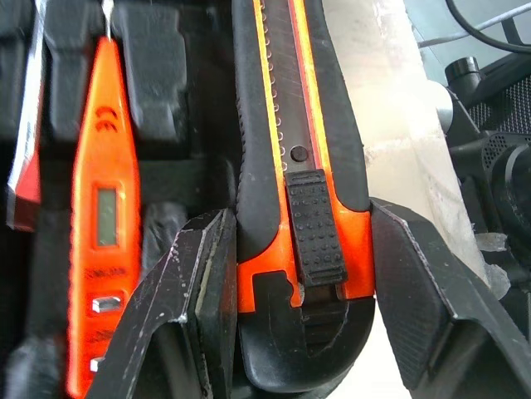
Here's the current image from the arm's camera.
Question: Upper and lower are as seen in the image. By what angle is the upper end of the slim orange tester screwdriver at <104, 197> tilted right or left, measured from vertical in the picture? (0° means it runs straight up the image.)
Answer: 2 deg right

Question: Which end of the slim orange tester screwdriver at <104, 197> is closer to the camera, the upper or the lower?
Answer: The lower end

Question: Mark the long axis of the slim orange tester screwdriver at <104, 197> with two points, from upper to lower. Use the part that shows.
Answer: <113, 2> and <97, 394>

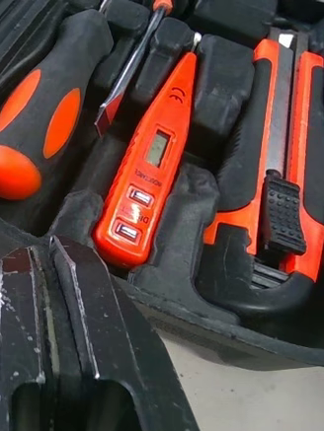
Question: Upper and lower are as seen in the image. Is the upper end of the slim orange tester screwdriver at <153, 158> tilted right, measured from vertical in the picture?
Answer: Yes

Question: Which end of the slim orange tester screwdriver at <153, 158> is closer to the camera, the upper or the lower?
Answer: The lower end

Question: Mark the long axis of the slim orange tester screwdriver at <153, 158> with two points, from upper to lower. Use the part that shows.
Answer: <199, 34> and <113, 264>

